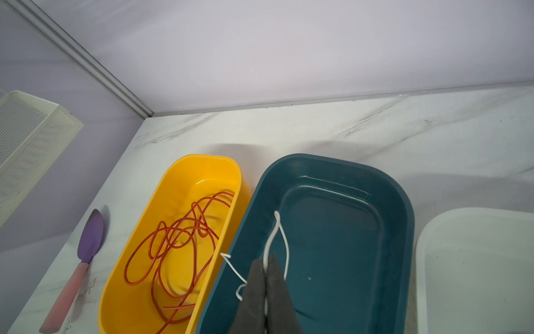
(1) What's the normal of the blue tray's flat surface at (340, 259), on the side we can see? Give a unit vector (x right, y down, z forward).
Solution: [-0.37, -0.47, -0.80]
